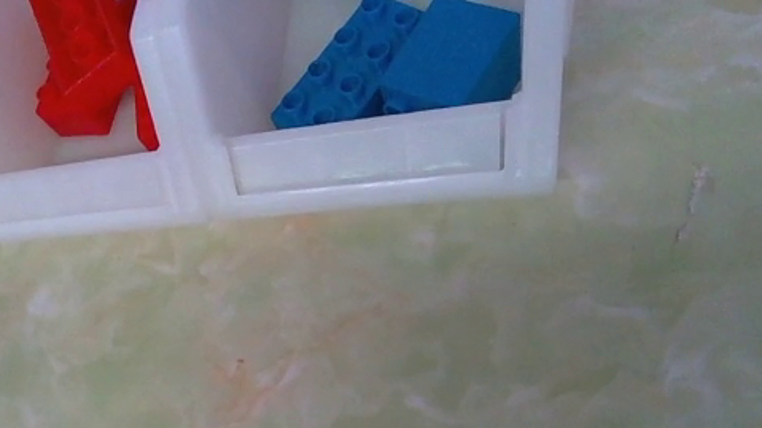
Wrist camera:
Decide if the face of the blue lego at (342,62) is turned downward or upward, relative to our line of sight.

up

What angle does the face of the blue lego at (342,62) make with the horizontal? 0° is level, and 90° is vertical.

1°

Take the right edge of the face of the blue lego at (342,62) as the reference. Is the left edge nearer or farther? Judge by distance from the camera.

farther

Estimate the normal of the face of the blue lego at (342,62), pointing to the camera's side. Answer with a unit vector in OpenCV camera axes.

(-0.20, -0.48, -0.85)

